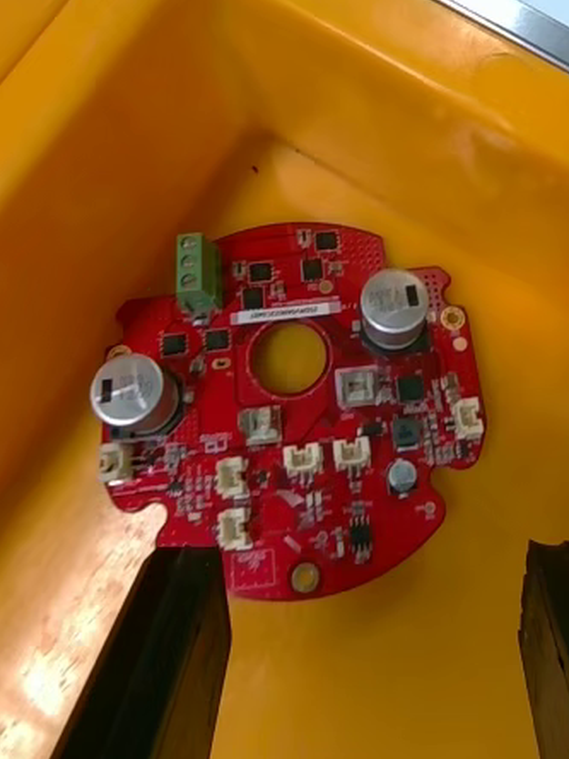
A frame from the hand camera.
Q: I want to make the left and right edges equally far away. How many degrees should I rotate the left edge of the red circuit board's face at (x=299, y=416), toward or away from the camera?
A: turn it toward the camera by 7°
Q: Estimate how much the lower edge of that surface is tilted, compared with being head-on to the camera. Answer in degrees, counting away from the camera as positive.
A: -11
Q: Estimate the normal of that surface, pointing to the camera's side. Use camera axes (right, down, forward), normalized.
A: [-0.13, -0.23, -0.96]
